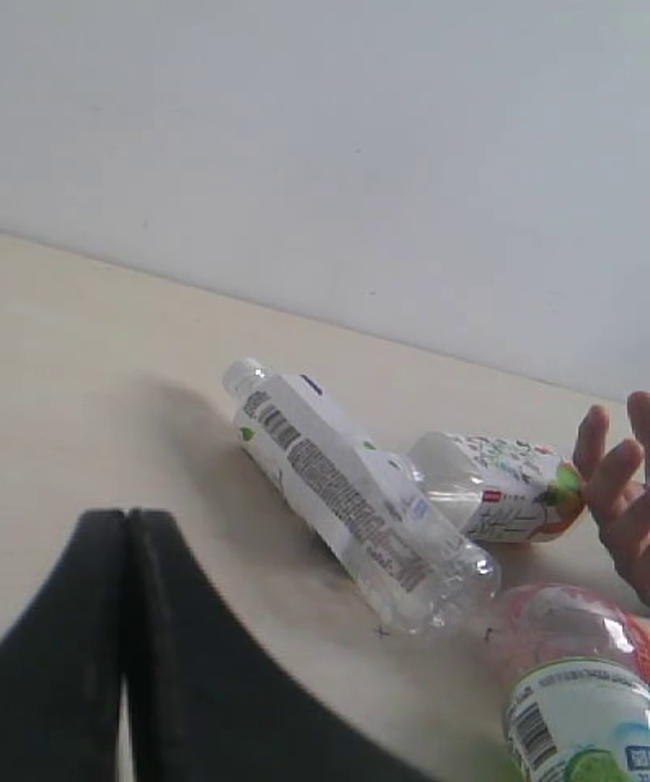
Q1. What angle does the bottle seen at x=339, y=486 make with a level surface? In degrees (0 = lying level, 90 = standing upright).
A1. 1°

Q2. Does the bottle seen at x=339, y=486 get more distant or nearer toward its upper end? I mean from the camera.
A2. More distant

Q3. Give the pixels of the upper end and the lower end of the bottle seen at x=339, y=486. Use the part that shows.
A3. x=233, y=365 and x=460, y=623

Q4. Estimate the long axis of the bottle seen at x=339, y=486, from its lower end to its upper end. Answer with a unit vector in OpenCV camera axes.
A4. (-0.58, -0.61, 0.54)

